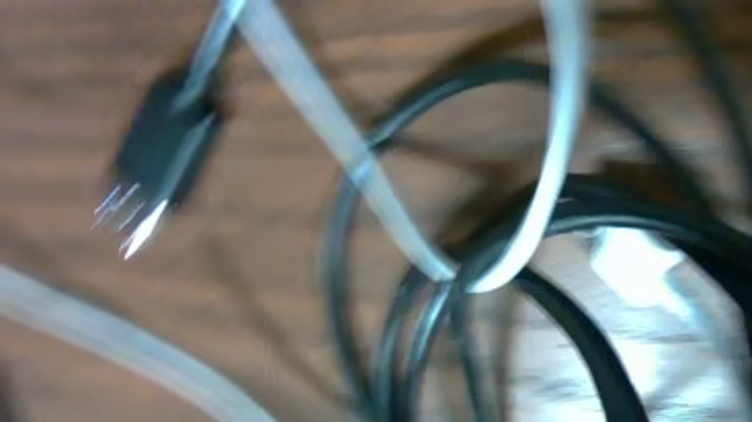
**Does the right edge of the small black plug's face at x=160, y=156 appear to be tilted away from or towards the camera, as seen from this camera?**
towards the camera

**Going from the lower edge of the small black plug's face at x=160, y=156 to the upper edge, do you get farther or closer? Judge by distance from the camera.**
closer

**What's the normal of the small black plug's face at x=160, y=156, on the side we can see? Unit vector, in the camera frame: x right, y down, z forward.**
(-0.53, 0.26, -0.81)

